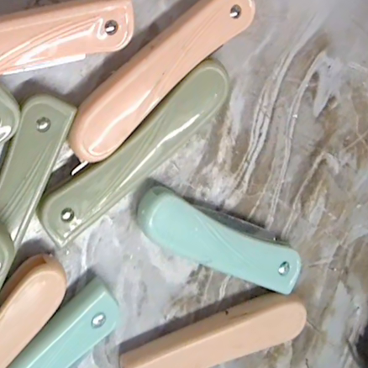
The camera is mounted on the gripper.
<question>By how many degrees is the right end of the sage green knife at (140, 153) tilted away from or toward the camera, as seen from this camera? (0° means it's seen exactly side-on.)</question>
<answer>Away from the camera by 5°.</answer>
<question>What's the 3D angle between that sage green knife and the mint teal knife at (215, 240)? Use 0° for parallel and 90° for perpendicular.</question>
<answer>65°.</answer>
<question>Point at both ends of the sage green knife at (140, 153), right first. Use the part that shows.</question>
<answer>(228, 74) and (48, 236)</answer>
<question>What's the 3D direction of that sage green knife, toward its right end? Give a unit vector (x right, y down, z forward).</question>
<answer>[0.76, -0.64, 0.12]</answer>
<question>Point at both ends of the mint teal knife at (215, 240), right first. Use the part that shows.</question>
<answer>(298, 277) and (138, 206)</answer>
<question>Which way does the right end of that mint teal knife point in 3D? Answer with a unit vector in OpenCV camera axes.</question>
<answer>[0.72, 0.30, 0.63]</answer>
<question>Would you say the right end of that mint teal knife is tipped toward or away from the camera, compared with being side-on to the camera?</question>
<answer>Away from the camera.</answer>
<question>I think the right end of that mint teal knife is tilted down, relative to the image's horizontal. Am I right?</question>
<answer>Yes.</answer>
